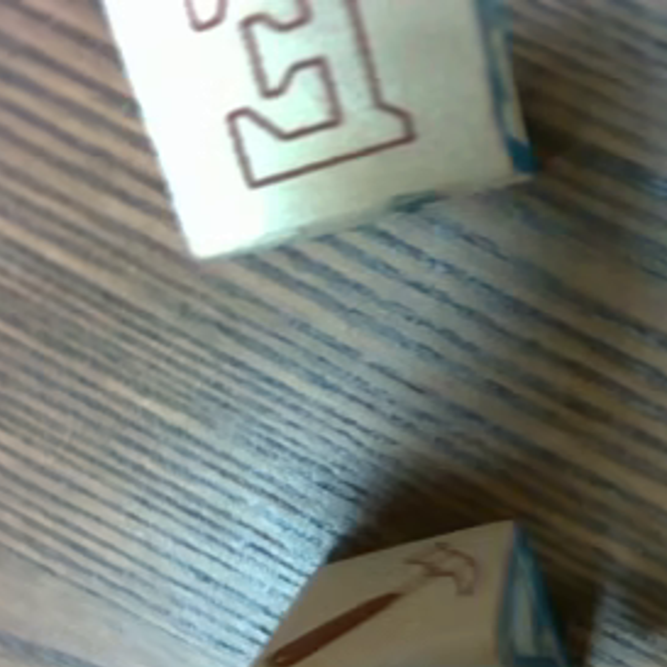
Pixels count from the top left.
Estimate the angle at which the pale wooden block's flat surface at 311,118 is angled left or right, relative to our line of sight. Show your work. Normal (right, down, forward): (-0.29, 0.21, -0.93)
Result: Left by 19 deg.
